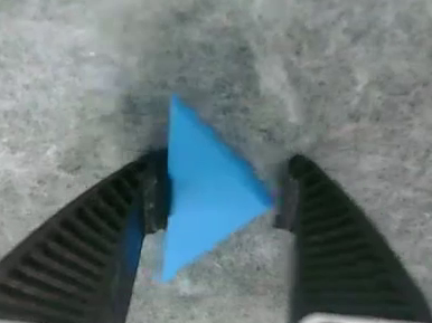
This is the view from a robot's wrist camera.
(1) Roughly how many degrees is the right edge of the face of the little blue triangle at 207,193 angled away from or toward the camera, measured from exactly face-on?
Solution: Toward the camera by 5 degrees
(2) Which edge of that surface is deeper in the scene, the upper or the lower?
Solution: The lower edge
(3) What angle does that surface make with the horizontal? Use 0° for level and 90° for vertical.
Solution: 4 degrees
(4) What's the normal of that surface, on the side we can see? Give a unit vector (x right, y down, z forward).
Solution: (-0.05, 0.55, -0.83)
